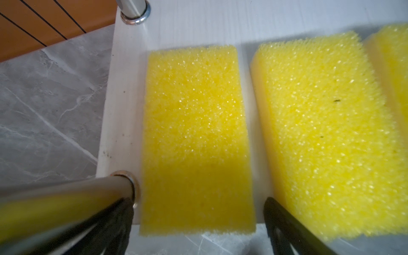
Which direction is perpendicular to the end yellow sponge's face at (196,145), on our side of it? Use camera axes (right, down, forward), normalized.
[-0.03, -0.20, -0.98]
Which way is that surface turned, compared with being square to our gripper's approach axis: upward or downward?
up
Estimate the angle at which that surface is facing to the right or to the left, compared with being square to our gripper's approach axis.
left by 5°
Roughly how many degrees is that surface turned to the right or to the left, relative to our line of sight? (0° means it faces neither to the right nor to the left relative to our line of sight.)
left by 5°
